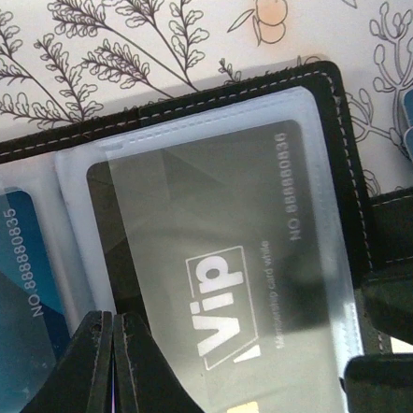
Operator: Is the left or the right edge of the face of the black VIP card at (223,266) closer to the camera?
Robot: the left edge
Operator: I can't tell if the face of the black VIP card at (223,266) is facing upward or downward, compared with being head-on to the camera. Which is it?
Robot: downward
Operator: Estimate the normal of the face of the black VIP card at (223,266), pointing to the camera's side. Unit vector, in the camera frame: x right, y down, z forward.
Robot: x=0.33, y=0.09, z=-0.94
